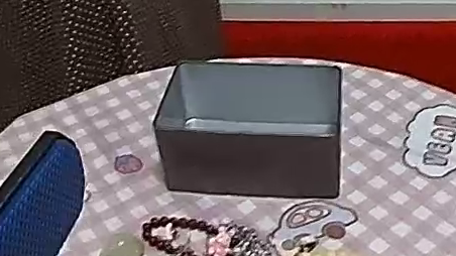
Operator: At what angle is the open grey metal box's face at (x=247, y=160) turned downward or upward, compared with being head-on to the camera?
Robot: Down by 43°.
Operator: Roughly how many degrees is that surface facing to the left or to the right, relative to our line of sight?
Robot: Left by 10°.
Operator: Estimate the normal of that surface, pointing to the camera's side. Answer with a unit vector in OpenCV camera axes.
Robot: (-0.16, 0.63, -0.76)
